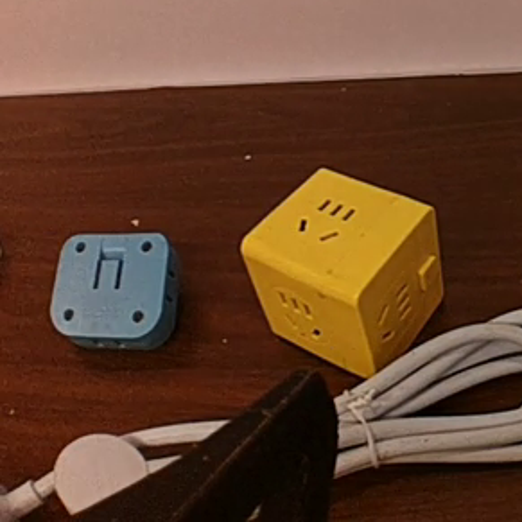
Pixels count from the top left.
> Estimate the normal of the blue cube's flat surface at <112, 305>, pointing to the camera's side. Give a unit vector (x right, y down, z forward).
x=-0.27, y=-0.46, z=-0.85
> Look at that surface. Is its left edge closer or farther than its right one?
farther
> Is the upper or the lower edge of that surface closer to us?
lower
